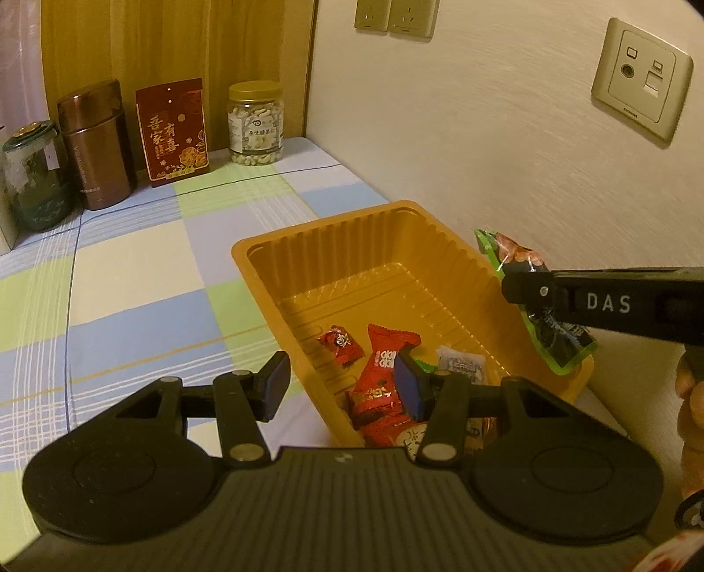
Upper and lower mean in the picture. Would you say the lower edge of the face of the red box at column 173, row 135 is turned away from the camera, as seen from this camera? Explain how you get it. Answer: Normal (right, down, forward): x=0.55, y=0.63, z=-0.54
Result: yes
